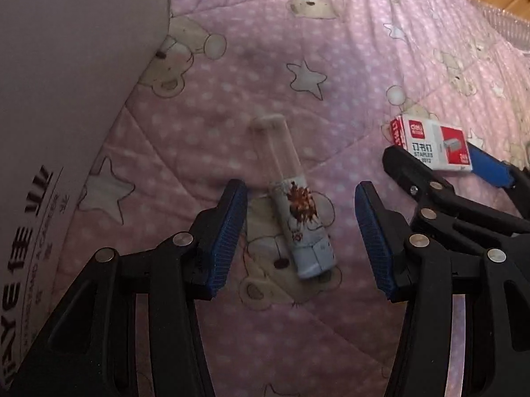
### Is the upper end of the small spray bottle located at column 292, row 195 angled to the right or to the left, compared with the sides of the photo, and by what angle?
19° left

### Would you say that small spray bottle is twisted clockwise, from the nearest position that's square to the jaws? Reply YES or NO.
NO

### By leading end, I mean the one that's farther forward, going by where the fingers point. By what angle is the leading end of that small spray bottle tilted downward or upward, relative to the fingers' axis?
44° up

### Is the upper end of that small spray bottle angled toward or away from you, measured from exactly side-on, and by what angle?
15° away

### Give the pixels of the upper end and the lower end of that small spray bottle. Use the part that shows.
column 265, row 115 and column 321, row 274

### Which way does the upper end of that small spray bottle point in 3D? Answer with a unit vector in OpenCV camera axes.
x=-0.28, y=-0.93, z=0.25

